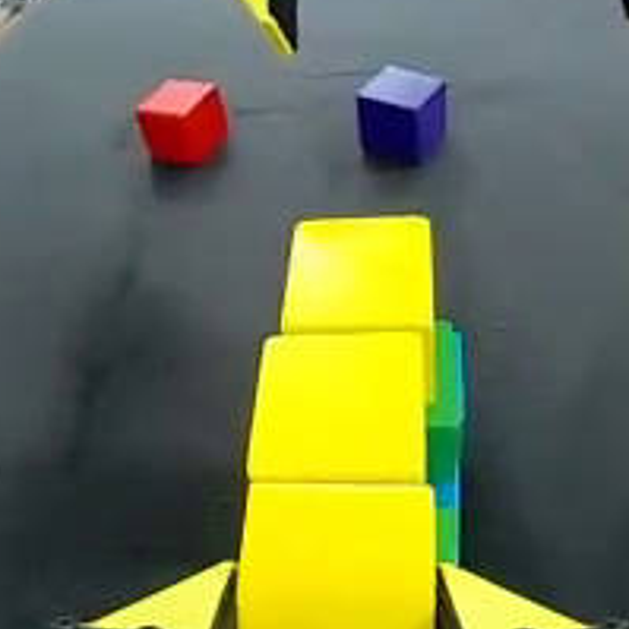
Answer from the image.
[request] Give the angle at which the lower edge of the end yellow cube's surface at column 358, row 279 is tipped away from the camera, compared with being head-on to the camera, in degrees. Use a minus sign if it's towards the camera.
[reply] -40
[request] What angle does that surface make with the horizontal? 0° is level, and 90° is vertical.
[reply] 2 deg
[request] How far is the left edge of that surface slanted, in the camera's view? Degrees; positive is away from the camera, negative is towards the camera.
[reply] 7
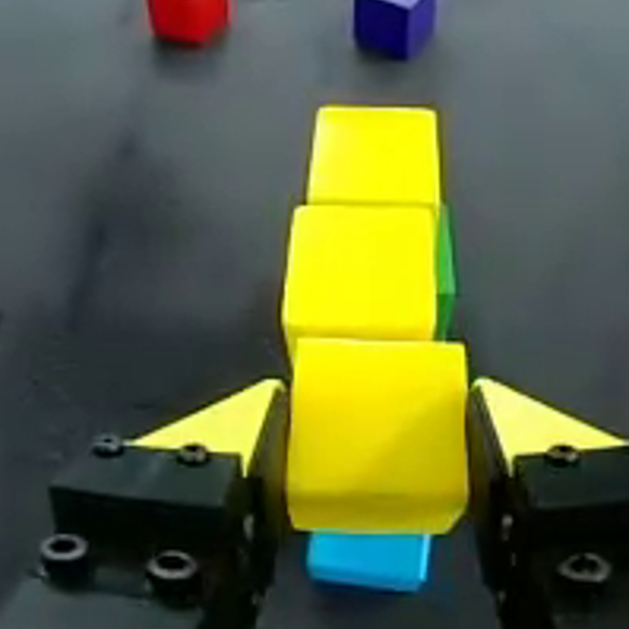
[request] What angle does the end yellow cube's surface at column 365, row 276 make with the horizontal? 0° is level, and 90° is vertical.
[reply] 3 deg
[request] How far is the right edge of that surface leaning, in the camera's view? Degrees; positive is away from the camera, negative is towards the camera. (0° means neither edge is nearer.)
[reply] 0
